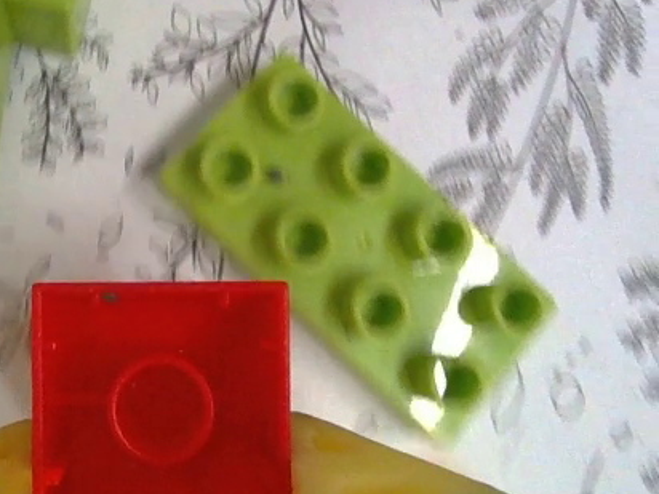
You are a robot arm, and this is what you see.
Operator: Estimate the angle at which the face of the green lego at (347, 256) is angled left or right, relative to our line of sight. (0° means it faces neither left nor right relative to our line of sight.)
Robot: 20 degrees right
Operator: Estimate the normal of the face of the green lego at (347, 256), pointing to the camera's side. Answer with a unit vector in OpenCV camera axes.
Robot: x=0.32, y=-0.07, z=-0.94
